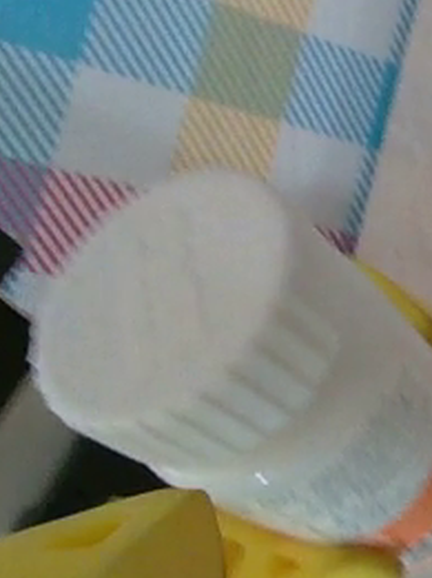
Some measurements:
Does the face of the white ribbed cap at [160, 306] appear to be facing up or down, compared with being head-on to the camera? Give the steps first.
Normal (right, down, forward): x=-0.54, y=-0.46, z=-0.70
Result: up

